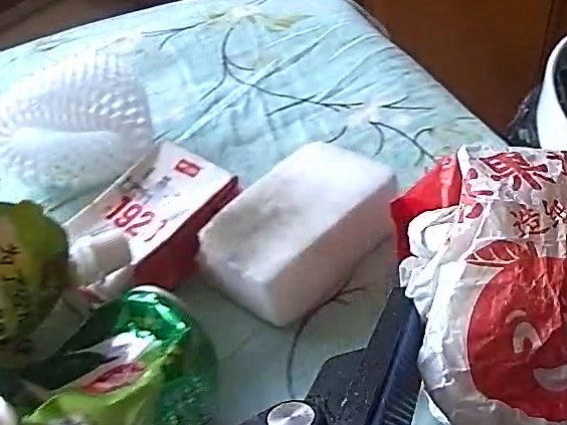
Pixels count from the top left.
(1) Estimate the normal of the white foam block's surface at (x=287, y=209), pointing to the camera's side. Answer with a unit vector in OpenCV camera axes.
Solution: x=-0.19, y=-0.73, z=-0.66
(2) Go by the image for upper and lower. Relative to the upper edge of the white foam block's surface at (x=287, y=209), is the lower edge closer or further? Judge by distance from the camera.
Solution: Closer
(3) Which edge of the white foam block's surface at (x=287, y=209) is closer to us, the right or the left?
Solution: The right edge
